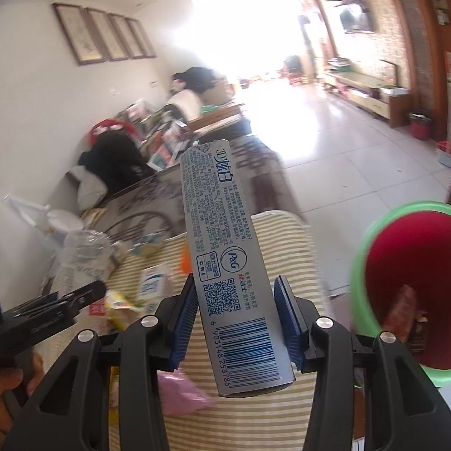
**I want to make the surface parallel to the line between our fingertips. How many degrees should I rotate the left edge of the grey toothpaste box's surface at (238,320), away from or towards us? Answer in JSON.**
{"turn": "towards", "degrees": 8}

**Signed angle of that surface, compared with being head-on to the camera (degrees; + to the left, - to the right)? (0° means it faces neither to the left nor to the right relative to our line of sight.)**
7

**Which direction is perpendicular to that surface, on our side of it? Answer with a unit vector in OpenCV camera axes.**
[-0.18, -0.52, -0.83]

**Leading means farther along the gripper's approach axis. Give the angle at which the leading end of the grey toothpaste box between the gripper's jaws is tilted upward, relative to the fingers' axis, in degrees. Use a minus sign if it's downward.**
45

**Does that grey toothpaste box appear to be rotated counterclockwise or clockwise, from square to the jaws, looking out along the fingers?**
CCW

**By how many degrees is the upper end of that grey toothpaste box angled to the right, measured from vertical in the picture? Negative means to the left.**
-13

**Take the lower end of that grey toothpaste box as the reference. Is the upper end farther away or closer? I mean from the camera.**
farther away

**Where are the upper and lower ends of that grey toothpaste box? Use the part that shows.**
(200,144) and (258,394)

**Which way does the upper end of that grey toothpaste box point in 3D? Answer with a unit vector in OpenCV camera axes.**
[-0.20, -0.84, 0.51]

